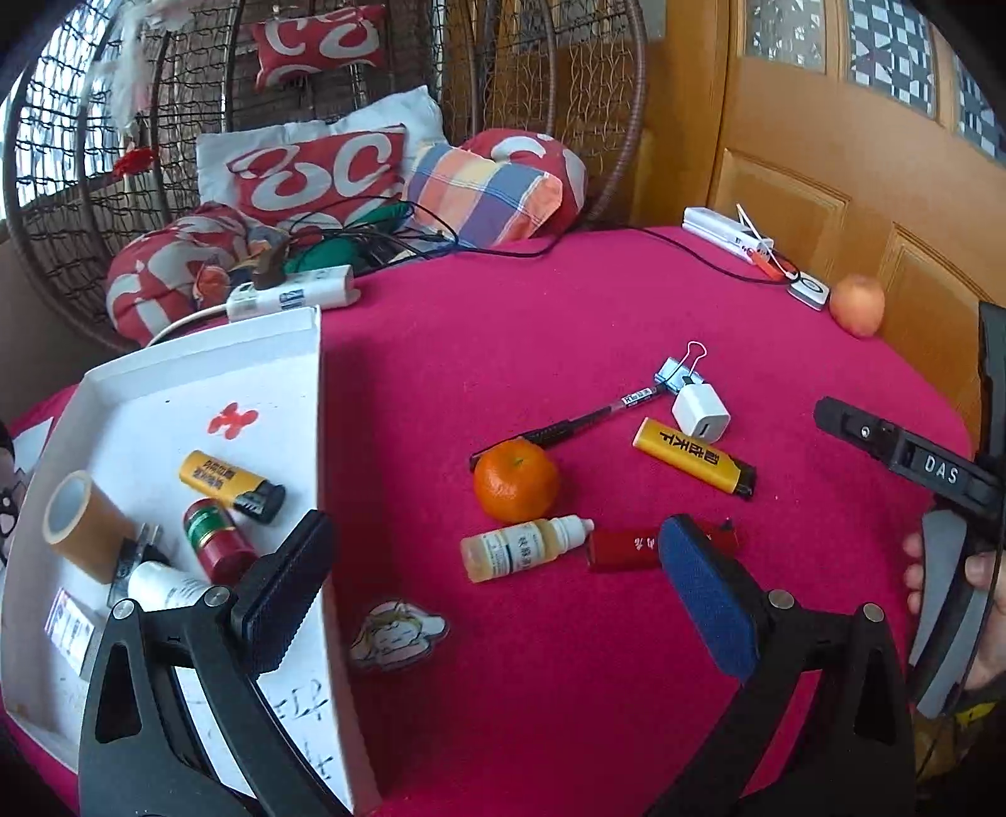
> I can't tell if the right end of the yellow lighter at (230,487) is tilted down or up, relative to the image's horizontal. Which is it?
Down.
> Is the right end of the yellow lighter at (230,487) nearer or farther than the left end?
Nearer.
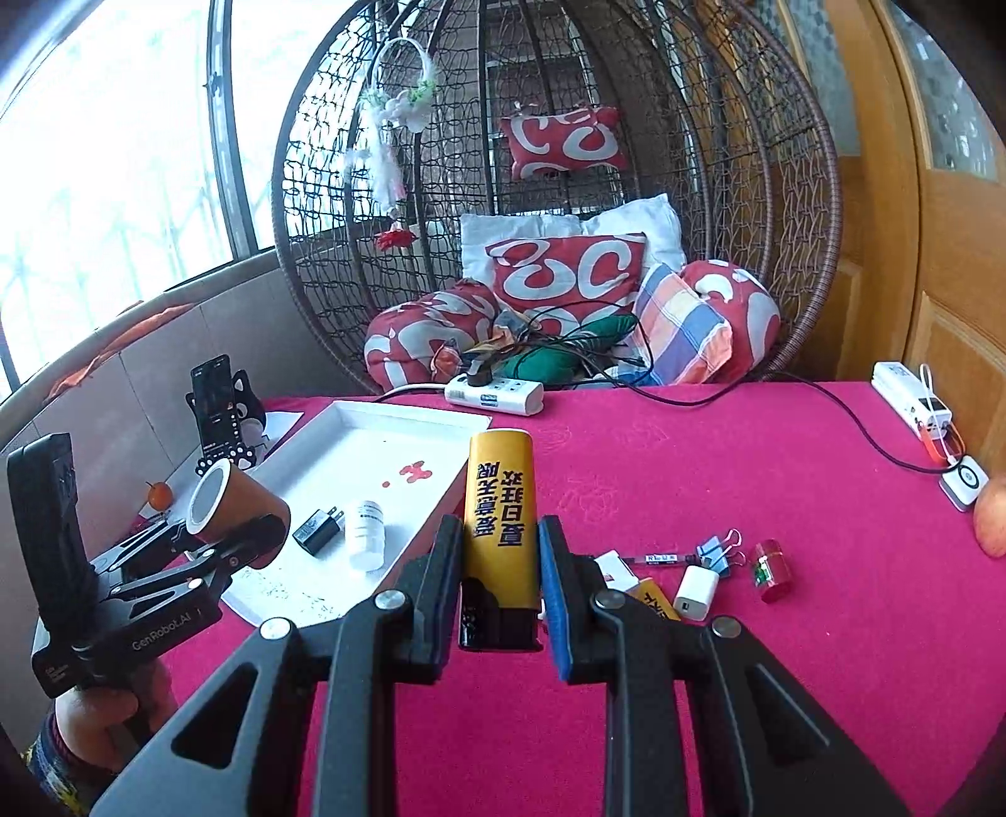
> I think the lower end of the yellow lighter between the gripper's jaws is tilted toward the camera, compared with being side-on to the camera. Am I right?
Yes.
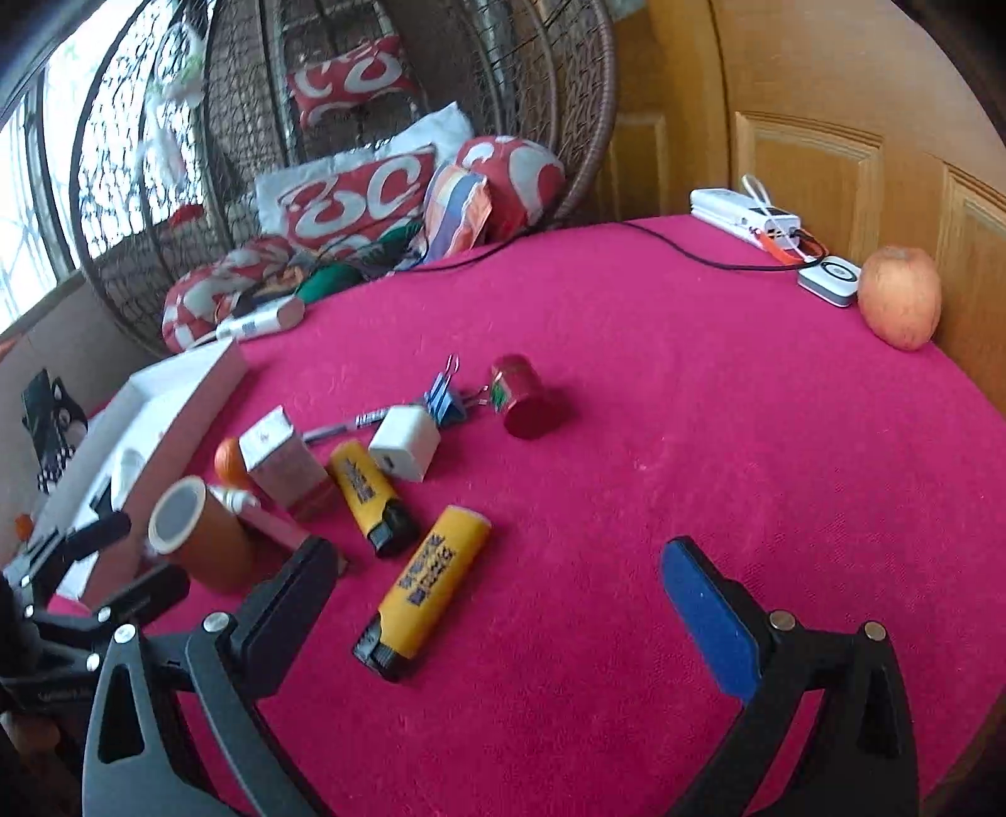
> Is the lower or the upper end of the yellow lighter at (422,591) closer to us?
Lower.
